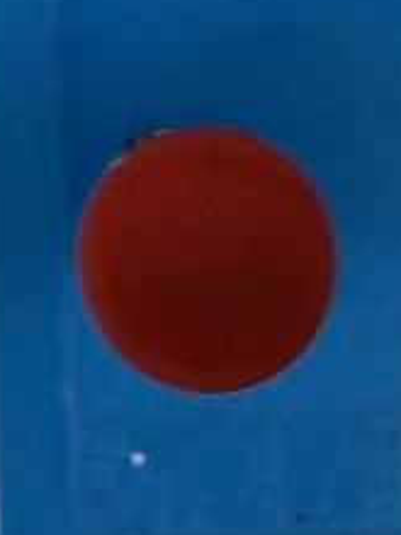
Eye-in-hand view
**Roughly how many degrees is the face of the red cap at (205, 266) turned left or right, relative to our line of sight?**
Right by 3 degrees

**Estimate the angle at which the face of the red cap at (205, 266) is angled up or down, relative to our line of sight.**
Down by 3 degrees

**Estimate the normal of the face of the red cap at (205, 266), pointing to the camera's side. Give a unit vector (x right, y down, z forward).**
(0.05, 0.05, -1.00)

